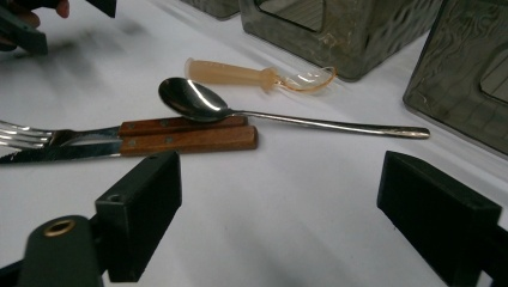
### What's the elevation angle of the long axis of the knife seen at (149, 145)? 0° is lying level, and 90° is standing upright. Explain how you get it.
Ends: right (257, 135); left (0, 159)
Axis, left to right (right, down, forward): (0.99, -0.09, -0.12)
Up: (-0.13, -0.64, -0.76)
Result: 1°

